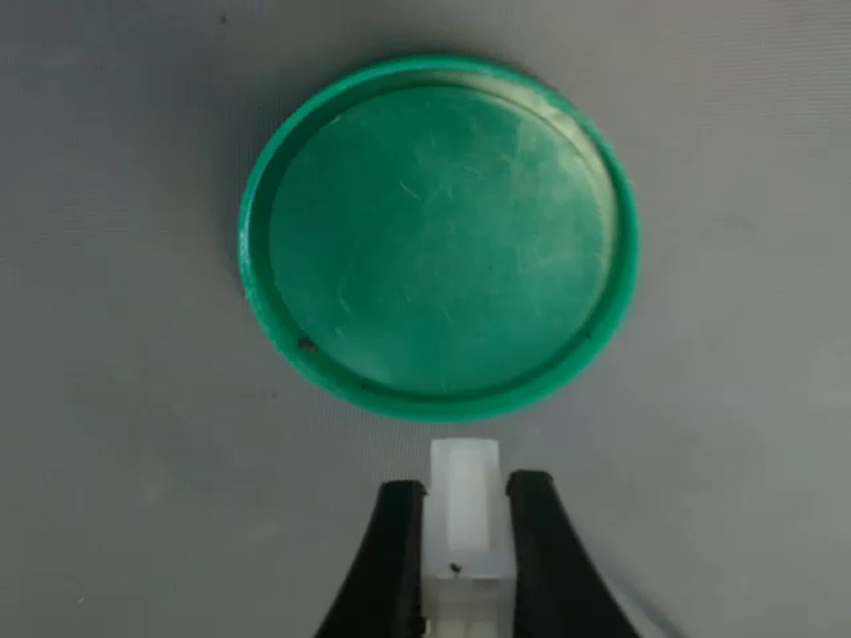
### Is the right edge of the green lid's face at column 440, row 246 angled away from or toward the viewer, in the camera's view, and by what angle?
1° away

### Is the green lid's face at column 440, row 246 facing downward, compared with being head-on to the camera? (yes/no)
yes

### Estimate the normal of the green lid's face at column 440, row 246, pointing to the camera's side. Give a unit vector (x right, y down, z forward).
(0.00, 0.50, -0.87)

